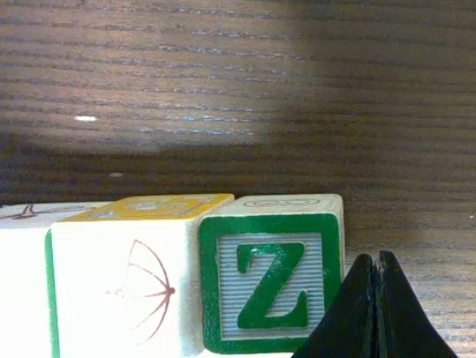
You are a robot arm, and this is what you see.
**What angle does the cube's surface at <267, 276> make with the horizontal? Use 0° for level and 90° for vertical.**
1°.

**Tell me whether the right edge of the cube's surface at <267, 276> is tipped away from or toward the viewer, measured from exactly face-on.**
Toward.

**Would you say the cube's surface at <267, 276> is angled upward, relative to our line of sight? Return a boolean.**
False

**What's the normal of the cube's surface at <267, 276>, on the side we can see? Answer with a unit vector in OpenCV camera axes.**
[-0.25, 0.10, -0.96]

